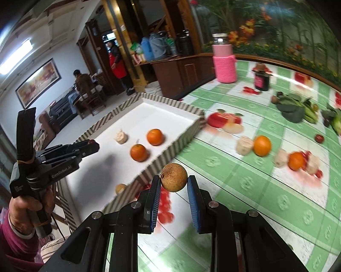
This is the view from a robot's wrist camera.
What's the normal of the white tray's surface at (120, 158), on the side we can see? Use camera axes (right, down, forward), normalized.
x=-0.20, y=-0.70, z=-0.68

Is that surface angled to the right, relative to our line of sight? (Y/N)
N

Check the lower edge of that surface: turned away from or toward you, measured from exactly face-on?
Toward me.

